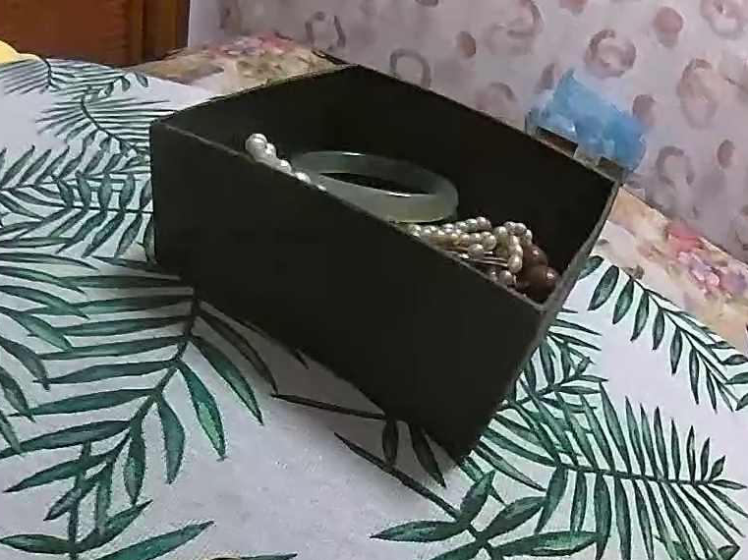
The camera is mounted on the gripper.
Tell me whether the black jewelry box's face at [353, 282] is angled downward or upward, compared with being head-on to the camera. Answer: downward
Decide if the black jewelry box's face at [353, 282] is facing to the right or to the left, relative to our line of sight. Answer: to the left
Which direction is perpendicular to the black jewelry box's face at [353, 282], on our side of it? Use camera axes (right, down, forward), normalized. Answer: [-0.50, 0.41, -0.76]
